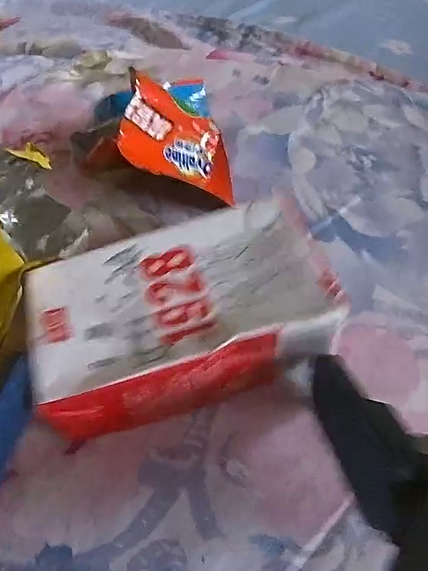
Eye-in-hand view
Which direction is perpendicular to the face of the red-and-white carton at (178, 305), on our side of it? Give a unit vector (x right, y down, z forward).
(-0.09, -0.57, -0.82)

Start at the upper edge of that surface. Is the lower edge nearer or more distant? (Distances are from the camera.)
nearer

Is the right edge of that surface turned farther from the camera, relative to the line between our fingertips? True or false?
false

